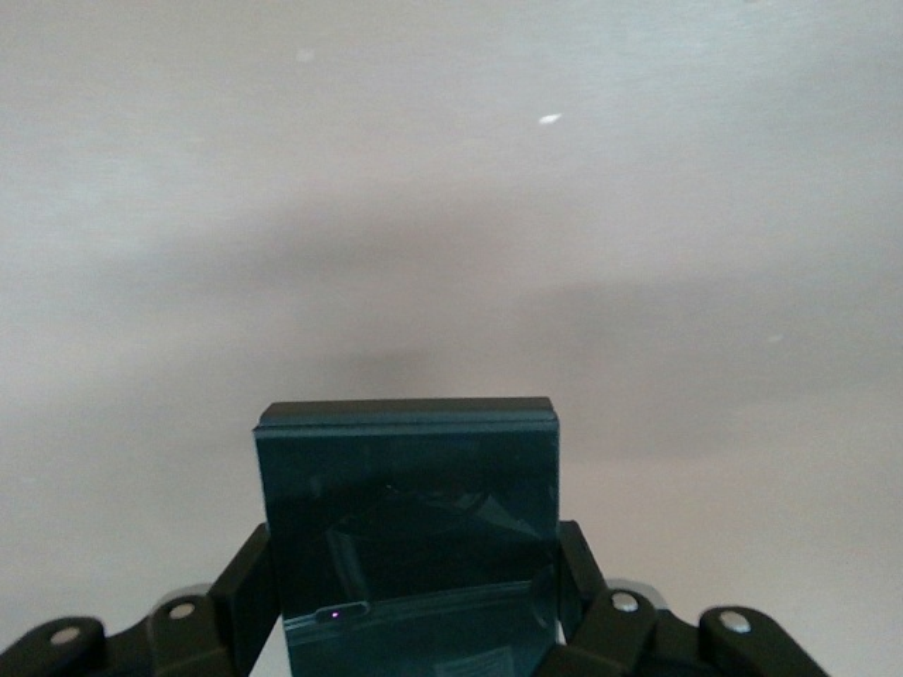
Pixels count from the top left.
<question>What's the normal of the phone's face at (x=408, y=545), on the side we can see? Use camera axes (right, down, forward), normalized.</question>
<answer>[-0.01, 0.22, -0.98]</answer>
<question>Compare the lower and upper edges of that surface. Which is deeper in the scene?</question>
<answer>The lower edge</answer>
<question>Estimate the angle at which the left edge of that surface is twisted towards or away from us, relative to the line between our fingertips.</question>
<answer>1° away from us</answer>
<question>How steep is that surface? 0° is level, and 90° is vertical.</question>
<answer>7°</answer>
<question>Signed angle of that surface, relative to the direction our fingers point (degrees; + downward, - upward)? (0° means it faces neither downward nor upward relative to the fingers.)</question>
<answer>6</answer>
